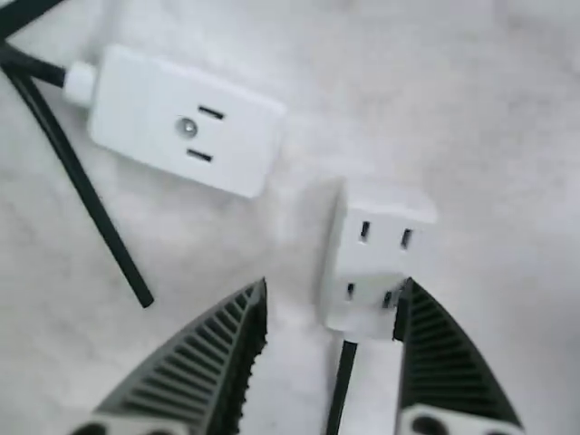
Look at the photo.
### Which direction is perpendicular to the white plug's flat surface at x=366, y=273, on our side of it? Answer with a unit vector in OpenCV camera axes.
[-0.08, 0.39, -0.92]

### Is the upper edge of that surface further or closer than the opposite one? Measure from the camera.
Closer.

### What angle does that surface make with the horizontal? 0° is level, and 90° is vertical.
4 degrees.

